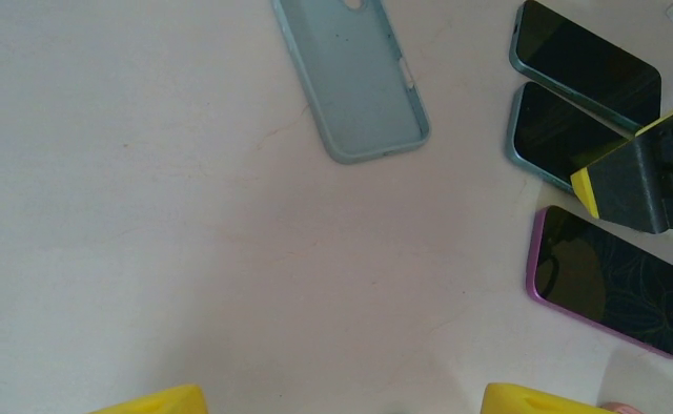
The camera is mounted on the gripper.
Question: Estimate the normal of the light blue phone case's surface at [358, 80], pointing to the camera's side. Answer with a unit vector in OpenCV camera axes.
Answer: (0.30, -0.32, -0.90)

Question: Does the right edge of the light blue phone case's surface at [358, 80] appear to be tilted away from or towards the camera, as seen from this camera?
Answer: Away

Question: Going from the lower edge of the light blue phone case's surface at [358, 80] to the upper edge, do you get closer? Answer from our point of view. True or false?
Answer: False

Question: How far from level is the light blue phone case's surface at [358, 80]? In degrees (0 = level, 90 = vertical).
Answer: 0 degrees

